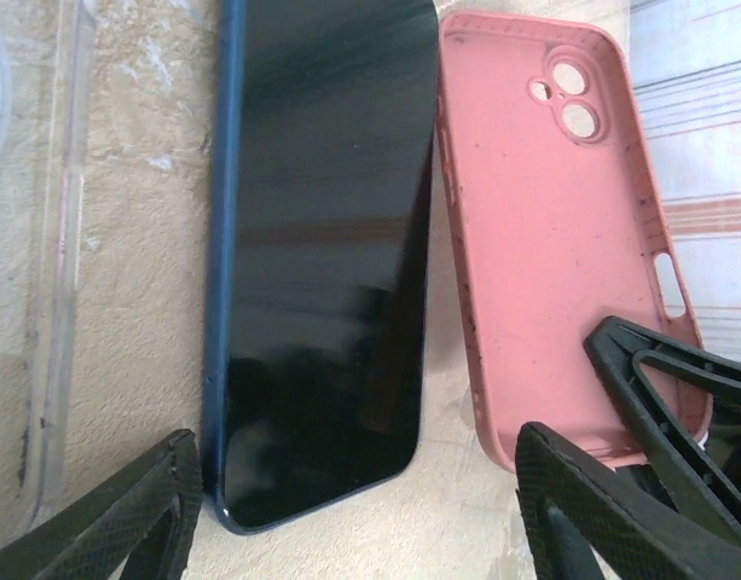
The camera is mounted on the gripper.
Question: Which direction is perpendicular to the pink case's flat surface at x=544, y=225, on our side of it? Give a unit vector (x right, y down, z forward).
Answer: x=0.25, y=-0.25, z=-0.94

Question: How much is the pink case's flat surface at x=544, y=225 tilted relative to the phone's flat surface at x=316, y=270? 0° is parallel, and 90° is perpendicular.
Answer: 36 deg

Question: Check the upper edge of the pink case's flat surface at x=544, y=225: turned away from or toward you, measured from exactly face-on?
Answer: away

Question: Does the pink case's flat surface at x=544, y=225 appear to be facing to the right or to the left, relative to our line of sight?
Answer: right

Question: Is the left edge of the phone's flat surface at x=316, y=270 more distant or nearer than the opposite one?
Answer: nearer

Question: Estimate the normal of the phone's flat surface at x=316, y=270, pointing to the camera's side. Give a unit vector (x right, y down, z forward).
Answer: x=0.74, y=0.02, z=-0.67

